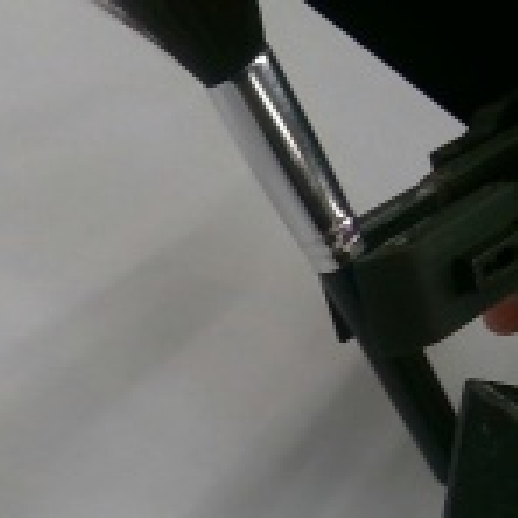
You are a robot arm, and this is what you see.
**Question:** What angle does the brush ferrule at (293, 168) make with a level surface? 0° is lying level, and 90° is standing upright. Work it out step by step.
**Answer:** Ends: upper (235, 71); lower (348, 263)
Axis, lower to upper (right, down, forward): x=-0.51, y=-0.76, z=-0.41
Up: x=0.51, y=-0.67, z=-0.54
Result: 28°

